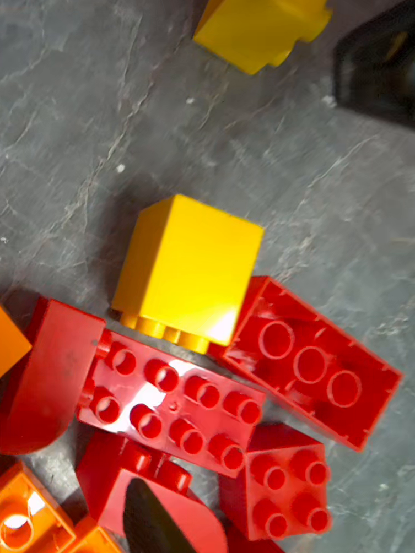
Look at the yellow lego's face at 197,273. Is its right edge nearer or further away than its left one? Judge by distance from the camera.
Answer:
Further away
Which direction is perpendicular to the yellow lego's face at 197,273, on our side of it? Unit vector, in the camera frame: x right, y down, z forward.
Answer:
(0.50, 0.01, -0.86)
